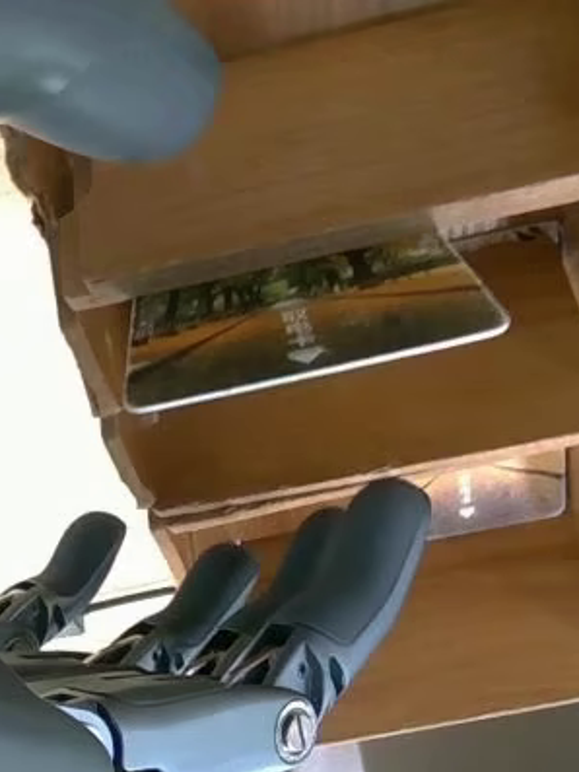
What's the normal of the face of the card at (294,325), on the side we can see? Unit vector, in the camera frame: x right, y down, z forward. [-0.18, -0.83, -0.52]
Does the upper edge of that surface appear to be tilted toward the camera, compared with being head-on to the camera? No.
